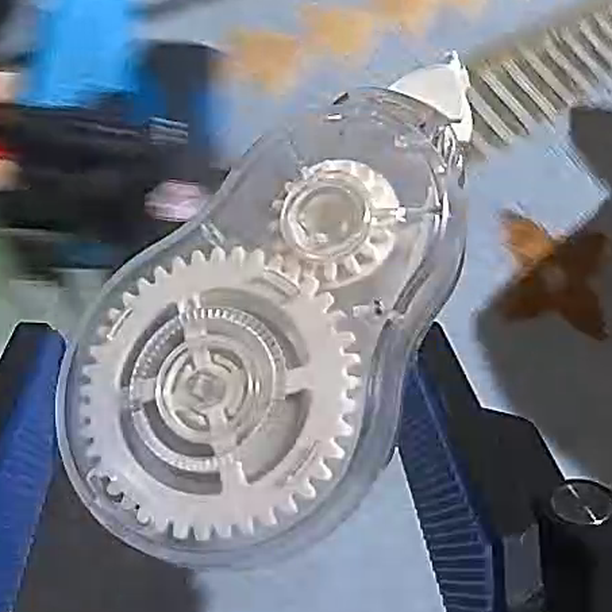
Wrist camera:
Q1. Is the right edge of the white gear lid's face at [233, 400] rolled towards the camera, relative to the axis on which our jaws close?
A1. Yes.

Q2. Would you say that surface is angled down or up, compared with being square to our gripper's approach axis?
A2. Up.

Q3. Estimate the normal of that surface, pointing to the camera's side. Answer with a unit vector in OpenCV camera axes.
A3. (-0.06, -0.22, -0.97)

